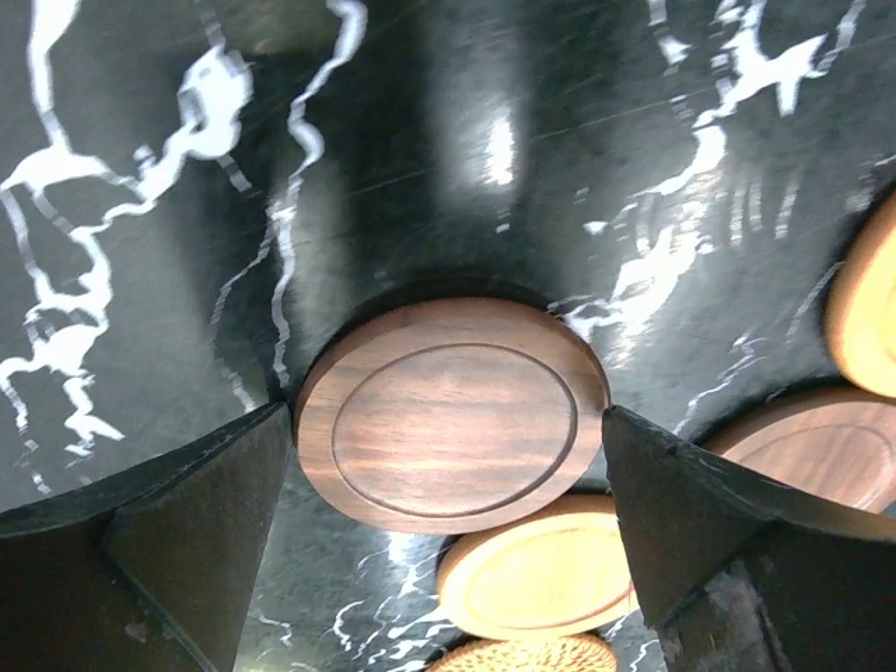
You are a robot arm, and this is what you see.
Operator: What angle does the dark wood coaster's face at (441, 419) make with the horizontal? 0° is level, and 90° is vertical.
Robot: 1 deg
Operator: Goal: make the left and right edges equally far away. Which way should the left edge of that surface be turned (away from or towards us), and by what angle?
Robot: turn it away from us by 8 deg
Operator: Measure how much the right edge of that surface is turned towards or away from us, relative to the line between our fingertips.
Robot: away by 6 deg
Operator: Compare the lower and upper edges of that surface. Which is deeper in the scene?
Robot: lower
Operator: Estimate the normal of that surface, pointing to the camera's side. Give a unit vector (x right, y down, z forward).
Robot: (0.10, 0.57, -0.81)
